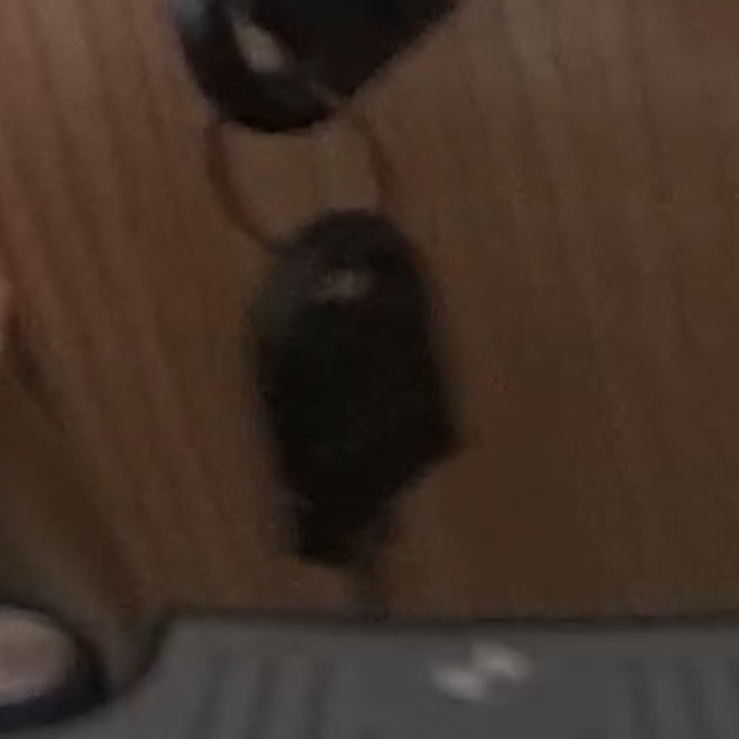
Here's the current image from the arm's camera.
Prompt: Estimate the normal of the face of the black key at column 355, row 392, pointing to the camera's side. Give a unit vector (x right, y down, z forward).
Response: (0.71, 0.13, -0.70)

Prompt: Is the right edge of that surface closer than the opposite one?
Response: no

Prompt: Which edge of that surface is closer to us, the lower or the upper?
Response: upper

